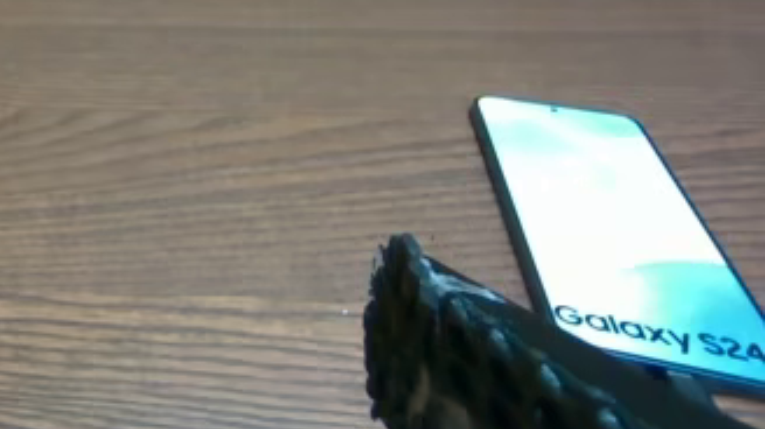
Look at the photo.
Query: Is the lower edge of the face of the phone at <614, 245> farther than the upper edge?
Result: No.
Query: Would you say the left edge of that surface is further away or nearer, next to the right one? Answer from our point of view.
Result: Nearer.
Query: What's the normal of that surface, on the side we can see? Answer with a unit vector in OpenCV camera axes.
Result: (0.23, -0.73, -0.65)
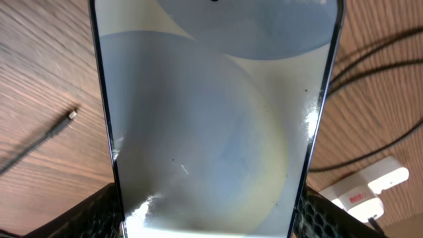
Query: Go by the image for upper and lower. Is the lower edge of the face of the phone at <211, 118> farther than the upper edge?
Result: Yes.
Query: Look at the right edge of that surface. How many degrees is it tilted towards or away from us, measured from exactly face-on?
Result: Towards by 2 deg.
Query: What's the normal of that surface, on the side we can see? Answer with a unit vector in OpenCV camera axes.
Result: (-0.04, 0.35, -0.94)
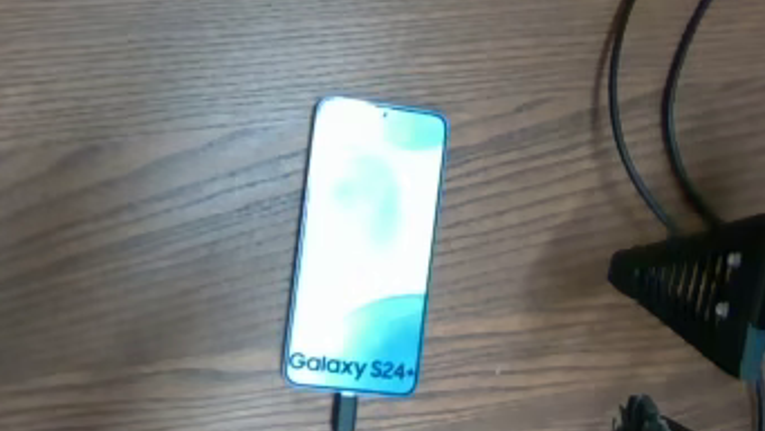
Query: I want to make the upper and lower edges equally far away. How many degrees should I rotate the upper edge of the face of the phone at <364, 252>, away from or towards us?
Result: Turn it away from us by 4 deg.
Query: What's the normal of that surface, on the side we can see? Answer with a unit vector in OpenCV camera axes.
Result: (0.27, 0.01, -0.96)
